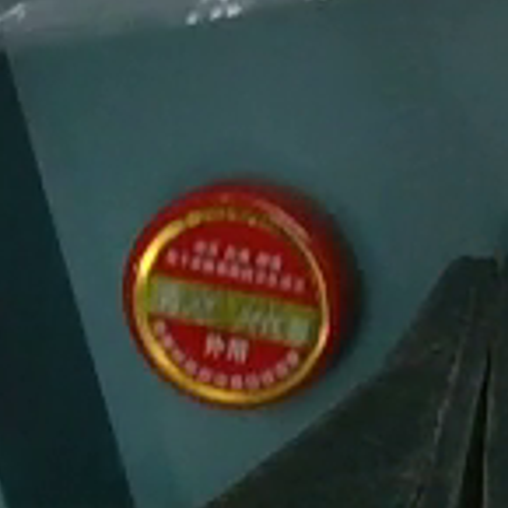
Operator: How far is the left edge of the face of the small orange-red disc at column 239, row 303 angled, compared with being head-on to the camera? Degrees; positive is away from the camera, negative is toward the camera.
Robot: 23
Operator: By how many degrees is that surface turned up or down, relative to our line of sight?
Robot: 11 deg down
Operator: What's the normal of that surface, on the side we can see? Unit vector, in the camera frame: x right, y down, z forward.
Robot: x=-0.38, y=0.14, z=-0.91
